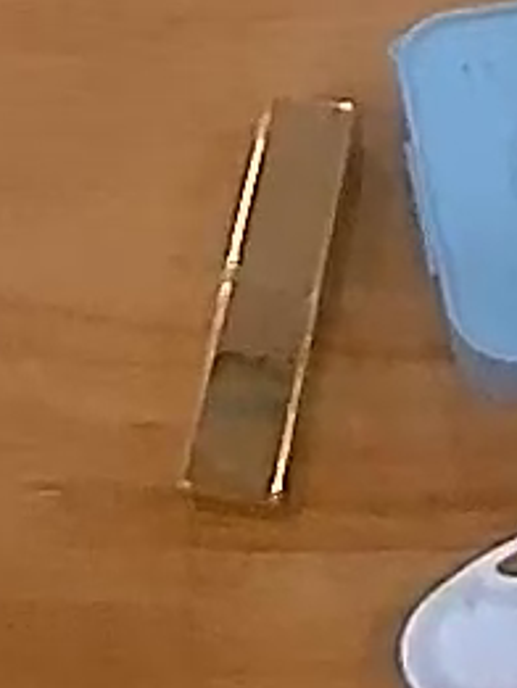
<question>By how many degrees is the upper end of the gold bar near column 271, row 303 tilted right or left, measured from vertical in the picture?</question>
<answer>right by 12 deg</answer>
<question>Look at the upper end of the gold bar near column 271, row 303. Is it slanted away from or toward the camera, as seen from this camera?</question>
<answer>away</answer>
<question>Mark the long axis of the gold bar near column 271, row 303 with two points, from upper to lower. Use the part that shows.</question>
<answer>column 316, row 89 and column 227, row 514</answer>
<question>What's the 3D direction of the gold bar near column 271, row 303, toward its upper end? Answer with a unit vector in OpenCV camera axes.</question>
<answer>x=0.20, y=-0.93, z=0.30</answer>
